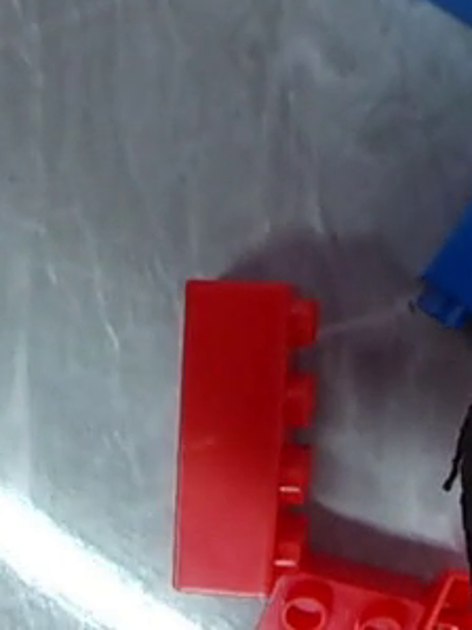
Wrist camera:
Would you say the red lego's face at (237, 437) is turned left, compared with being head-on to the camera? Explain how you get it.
Normal (right, down, forward): x=-0.15, y=0.05, z=-0.99
Result: Yes.
